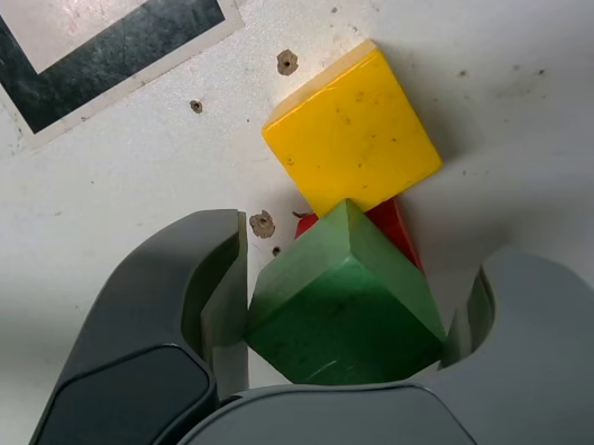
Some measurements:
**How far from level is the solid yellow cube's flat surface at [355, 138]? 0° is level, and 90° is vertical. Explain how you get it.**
Normal (right, down, forward): [-0.05, 0.39, -0.92]
Up: [-0.08, 0.41, -0.91]
Result: 3 degrees

